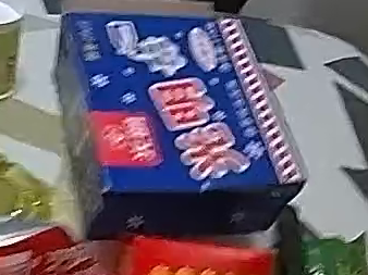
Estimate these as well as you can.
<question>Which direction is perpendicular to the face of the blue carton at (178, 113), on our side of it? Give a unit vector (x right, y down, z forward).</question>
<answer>[0.33, -0.56, -0.76]</answer>
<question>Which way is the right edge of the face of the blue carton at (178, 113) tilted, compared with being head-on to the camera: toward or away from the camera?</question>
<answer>away</answer>
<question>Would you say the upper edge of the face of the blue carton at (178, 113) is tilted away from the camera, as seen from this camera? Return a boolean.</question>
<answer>true</answer>
